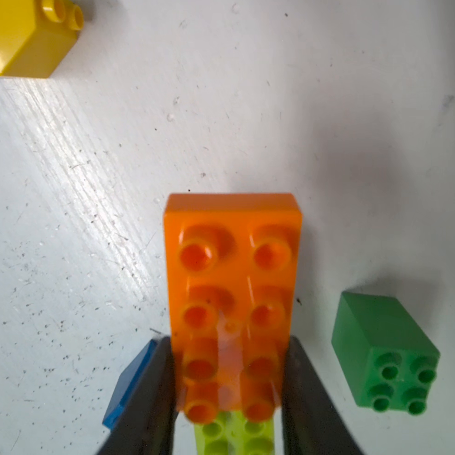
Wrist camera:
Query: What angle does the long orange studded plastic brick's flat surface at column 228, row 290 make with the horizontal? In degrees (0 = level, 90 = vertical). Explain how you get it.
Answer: Normal (right, down, forward): x=0.03, y=0.40, z=-0.92
Up: x=0.00, y=0.40, z=-0.92
Result: 2 deg
